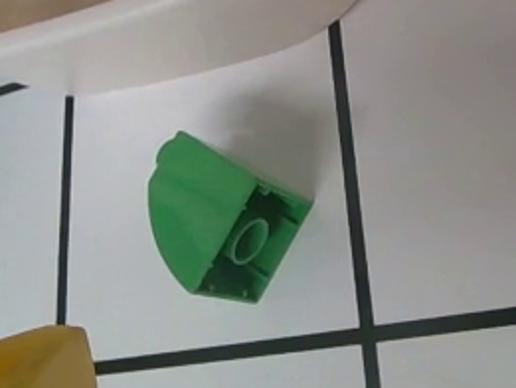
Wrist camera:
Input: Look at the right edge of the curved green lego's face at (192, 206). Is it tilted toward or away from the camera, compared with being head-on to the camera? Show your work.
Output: Normal (right, down, forward): x=-0.48, y=-0.20, z=-0.86
Result: toward
